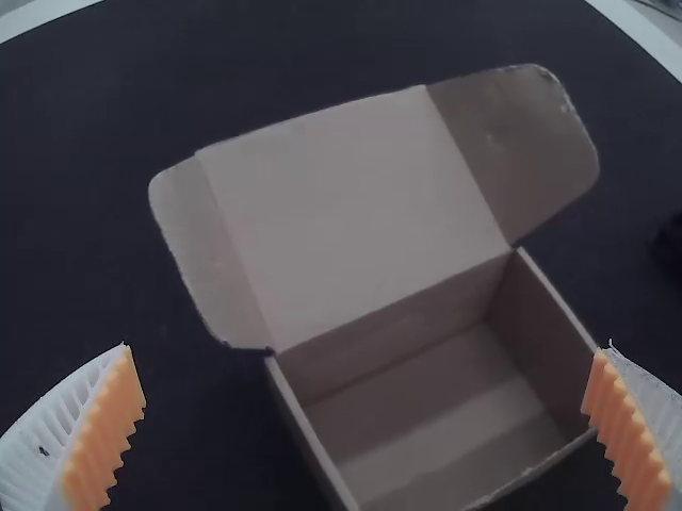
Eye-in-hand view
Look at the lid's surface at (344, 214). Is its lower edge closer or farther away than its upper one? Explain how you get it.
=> Normal (right, down, forward): (0.20, -0.26, -0.95)
Result: closer
